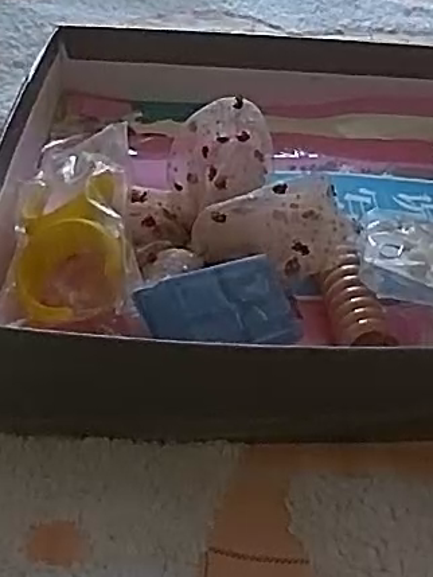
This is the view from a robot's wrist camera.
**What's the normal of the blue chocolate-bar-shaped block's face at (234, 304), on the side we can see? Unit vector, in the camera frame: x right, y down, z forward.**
[0.44, -0.36, -0.82]

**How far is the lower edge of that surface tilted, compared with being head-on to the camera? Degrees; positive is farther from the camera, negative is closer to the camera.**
-23

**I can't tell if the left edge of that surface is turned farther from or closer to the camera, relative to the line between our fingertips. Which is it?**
Closer.

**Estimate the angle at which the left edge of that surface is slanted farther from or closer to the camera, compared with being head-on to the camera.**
Closer by 29 degrees.

